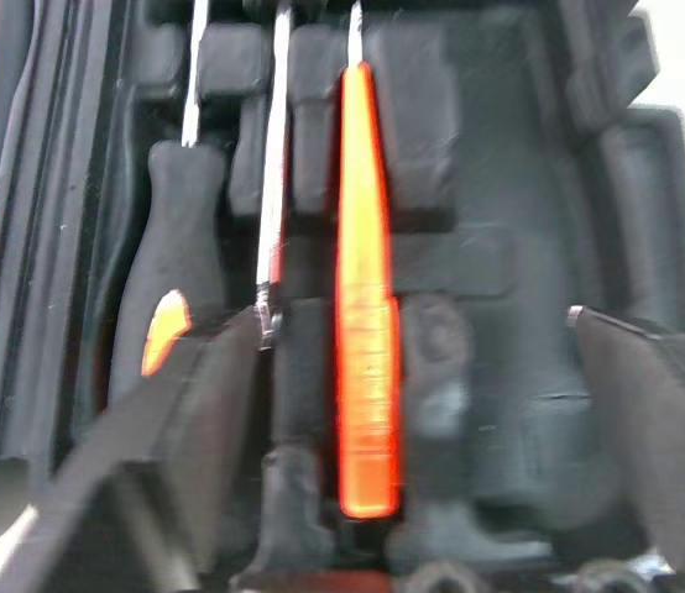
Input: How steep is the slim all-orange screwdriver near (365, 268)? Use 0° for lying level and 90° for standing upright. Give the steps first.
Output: Ends: upper (357, 3); lower (373, 519)
Axis, lower to upper (right, down, forward): (-0.02, -0.97, 0.26)
Up: (0.00, -0.25, -0.97)
Result: 1 deg
